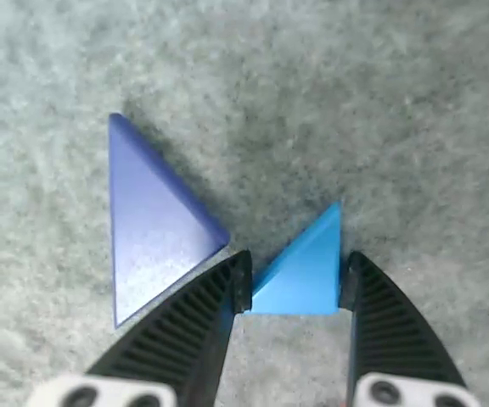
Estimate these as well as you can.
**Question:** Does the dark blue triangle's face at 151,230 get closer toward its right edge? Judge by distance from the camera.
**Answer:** Yep

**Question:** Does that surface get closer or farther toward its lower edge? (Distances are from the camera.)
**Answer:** Farther

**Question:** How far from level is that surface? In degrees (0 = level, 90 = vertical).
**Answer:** 1°

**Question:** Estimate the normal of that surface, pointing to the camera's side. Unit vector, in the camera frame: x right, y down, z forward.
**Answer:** (-0.16, 0.33, -0.93)

